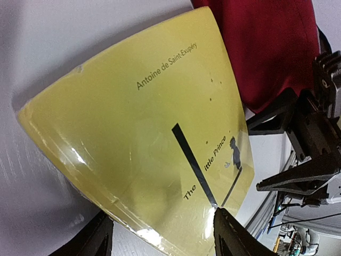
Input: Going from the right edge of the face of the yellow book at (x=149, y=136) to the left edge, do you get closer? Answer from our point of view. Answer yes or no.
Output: Yes.
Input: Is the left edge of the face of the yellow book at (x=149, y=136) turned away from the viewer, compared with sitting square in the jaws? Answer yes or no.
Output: No.
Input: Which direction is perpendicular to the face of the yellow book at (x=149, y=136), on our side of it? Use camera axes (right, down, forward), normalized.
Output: x=0.71, y=0.05, z=-0.70
